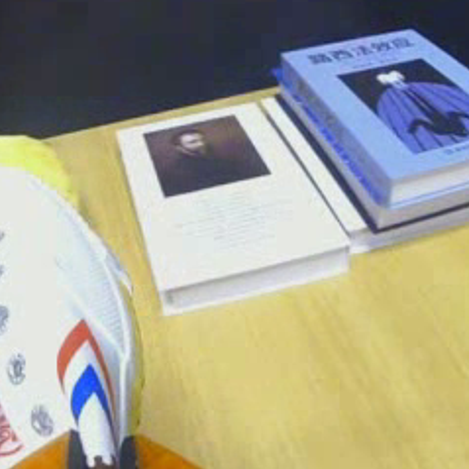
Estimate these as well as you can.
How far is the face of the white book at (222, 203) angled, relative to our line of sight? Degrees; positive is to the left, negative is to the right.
7

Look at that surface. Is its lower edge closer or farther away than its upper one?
Closer

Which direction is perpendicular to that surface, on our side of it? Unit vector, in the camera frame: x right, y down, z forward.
[-0.06, -0.73, -0.68]

